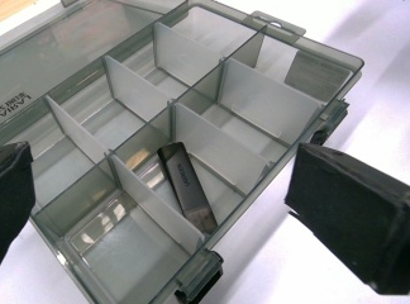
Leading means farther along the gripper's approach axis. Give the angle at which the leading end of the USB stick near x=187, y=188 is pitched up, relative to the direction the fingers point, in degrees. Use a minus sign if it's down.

39

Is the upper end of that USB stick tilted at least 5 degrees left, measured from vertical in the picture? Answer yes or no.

yes

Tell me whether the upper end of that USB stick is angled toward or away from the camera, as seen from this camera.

away

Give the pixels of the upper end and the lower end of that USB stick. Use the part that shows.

x=168, y=144 and x=207, y=234

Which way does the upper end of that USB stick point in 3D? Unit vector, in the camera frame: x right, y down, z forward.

x=-0.40, y=-0.80, z=0.45

